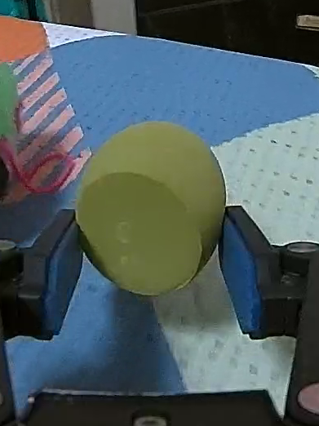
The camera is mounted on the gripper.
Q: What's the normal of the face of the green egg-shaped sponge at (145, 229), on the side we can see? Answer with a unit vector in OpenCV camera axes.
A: (-0.23, 0.39, -0.89)
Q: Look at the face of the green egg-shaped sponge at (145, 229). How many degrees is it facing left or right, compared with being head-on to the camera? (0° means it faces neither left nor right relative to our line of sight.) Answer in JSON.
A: {"direction": "left", "degrees": 16}
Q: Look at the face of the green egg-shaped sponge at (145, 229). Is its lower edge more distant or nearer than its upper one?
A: More distant
